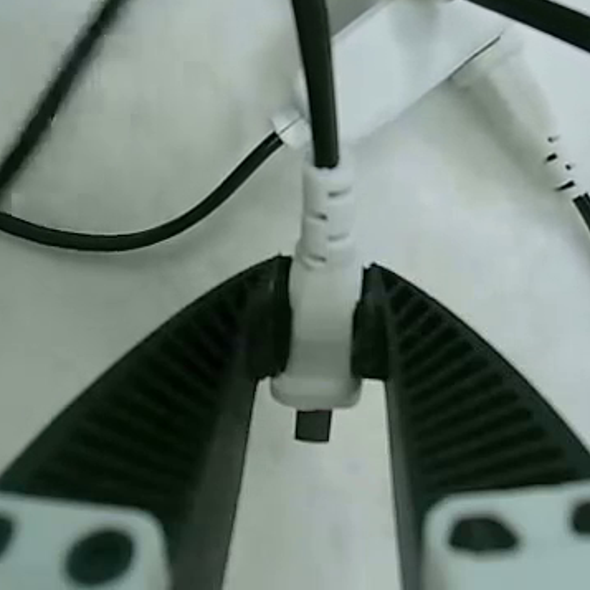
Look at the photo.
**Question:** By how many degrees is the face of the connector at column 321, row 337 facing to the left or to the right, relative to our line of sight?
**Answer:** 2° left

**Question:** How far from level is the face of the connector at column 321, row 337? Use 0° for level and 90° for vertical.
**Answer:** 24°

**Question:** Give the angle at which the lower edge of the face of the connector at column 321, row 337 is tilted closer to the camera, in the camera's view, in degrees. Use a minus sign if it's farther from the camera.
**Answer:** -25

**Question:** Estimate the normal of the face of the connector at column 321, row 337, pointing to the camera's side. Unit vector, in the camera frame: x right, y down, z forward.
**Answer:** (-0.07, 0.37, -0.93)

